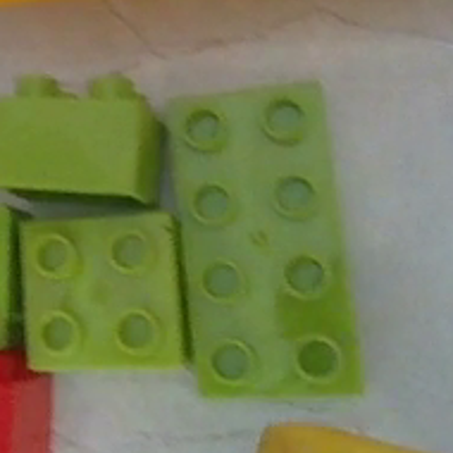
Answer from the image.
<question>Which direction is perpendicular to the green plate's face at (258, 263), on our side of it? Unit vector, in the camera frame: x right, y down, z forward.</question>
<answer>[-0.08, -0.11, -0.99]</answer>
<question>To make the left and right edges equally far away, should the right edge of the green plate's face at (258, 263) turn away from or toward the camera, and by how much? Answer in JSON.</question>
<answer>{"turn": "away", "degrees": 3}</answer>
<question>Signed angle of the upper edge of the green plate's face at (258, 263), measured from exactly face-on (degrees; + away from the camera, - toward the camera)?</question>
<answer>4</answer>
